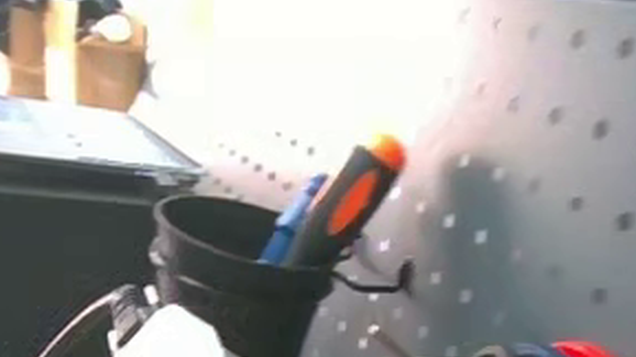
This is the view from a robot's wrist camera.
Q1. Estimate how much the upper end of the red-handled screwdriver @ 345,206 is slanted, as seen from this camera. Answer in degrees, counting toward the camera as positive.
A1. 2

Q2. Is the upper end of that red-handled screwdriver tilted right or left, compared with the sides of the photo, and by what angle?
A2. right by 37°

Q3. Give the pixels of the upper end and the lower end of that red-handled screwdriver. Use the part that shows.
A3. 396,138 and 296,271

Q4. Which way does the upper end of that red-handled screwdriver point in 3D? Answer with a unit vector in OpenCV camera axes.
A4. (0.61, -0.79, -0.04)

